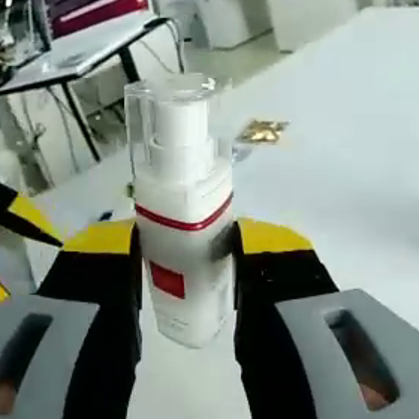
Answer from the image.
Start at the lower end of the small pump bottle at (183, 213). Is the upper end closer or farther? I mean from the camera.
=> Closer.
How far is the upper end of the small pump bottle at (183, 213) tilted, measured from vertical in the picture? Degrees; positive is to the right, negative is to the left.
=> -4
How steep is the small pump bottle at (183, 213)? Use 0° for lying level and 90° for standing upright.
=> 75°.
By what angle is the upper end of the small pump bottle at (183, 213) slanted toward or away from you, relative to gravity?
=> 3° away from me.
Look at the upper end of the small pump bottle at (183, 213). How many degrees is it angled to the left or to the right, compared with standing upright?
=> 15° to the right.
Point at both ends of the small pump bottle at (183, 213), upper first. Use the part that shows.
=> (173, 75) and (194, 347)
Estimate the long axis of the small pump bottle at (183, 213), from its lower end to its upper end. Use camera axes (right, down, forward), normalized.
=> x=-0.03, y=-0.83, z=-0.56
